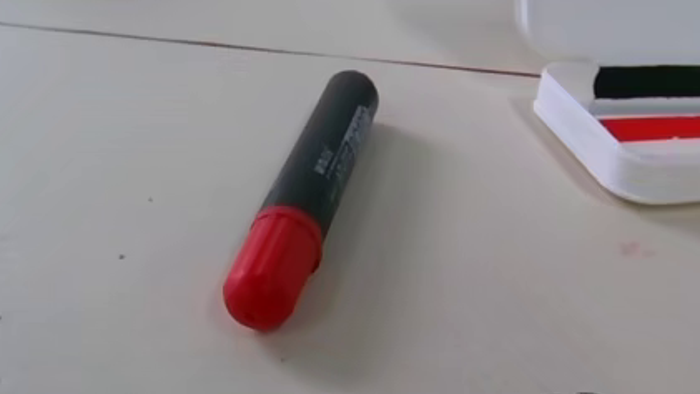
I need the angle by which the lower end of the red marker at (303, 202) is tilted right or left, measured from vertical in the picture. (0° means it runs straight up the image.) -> 26 deg left
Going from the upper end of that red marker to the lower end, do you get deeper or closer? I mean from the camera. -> closer
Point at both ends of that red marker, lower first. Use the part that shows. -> (244, 326) and (364, 74)
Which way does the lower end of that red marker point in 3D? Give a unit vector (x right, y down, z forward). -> x=-0.23, y=0.55, z=-0.80
